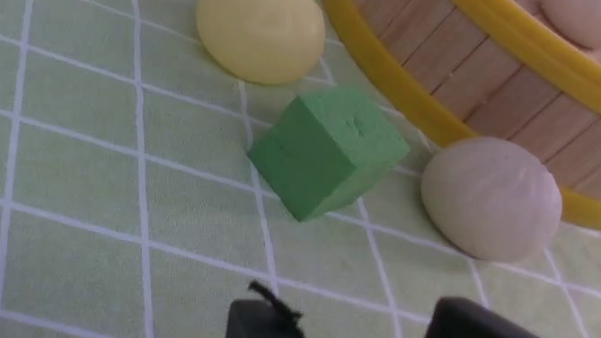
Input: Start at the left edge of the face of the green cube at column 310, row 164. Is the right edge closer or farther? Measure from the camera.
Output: closer
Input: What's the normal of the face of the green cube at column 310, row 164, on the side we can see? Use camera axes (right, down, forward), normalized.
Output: (-0.57, 0.21, -0.79)
